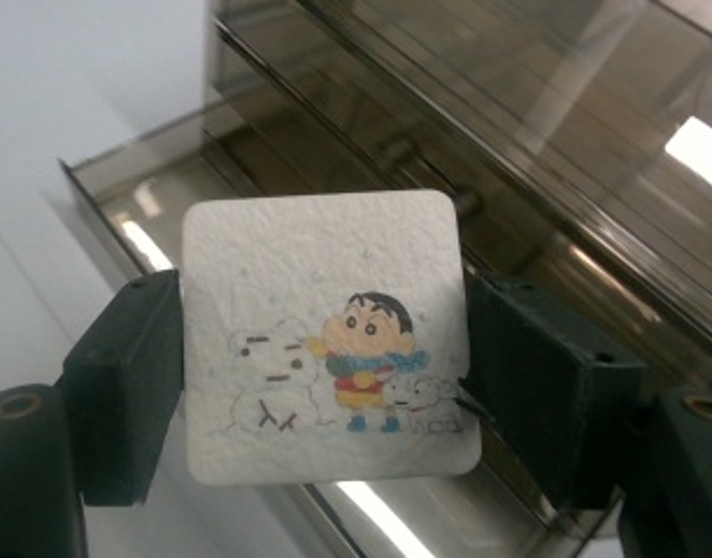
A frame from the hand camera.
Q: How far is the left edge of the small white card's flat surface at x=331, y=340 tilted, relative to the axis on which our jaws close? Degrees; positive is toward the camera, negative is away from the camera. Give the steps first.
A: Normal (right, down, forward): [0.14, -0.13, -0.98]
Line between the fingertips: [0.99, 0.01, 0.15]
Result: -1
